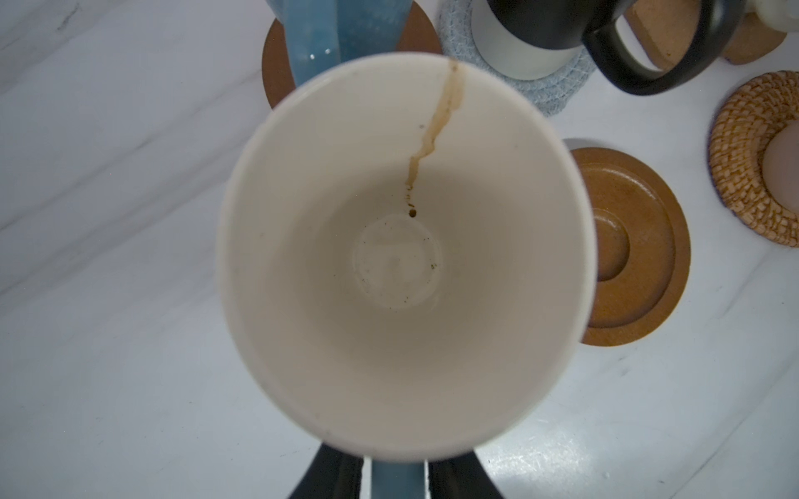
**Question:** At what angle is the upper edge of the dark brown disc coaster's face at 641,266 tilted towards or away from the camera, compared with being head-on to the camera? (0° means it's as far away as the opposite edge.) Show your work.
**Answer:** Normal (right, down, forward): (0.00, -0.07, -1.00)
Result: away by 2 deg

